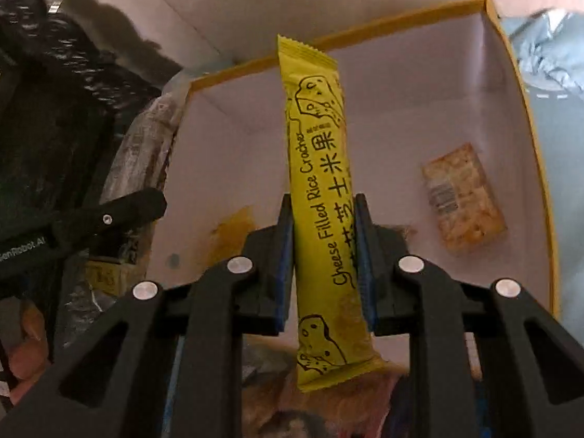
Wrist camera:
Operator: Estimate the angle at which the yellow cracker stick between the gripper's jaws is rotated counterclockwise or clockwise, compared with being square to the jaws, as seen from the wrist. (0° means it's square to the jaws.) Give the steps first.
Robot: Ends: upper (307, 32); lower (341, 391)
Axis, lower to upper (right, down, forward): (-0.06, -0.98, 0.18)
Fingers: (0.10, -0.52, 0.85)
Result: 7 degrees counterclockwise
